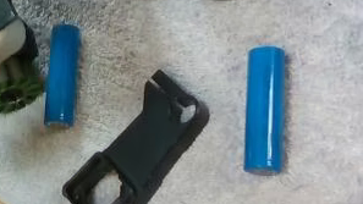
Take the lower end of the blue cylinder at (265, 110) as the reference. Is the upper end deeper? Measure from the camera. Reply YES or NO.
YES

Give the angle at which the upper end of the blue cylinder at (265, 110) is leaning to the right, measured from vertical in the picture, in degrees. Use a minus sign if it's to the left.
1

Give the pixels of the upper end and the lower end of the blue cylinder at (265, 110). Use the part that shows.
(267, 46) and (264, 174)

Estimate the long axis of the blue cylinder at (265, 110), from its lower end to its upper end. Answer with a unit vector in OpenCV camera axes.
x=0.04, y=-0.96, z=0.28

